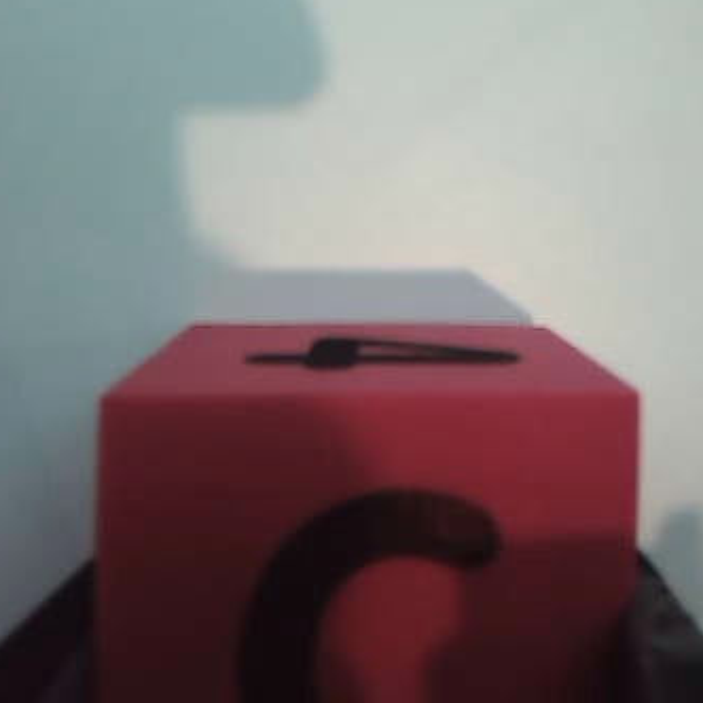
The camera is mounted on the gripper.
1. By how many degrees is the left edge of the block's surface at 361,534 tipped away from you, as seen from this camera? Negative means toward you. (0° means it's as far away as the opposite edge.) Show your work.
Normal (right, down, forward): x=0.02, y=0.11, z=-0.99
Result: -2
